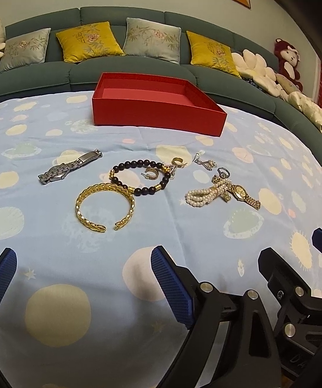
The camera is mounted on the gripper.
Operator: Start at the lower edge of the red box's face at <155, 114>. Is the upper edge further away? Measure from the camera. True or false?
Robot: False
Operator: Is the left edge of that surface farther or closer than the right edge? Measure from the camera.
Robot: Closer
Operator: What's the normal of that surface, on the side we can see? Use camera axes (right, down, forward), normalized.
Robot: [0.11, 0.76, -0.64]
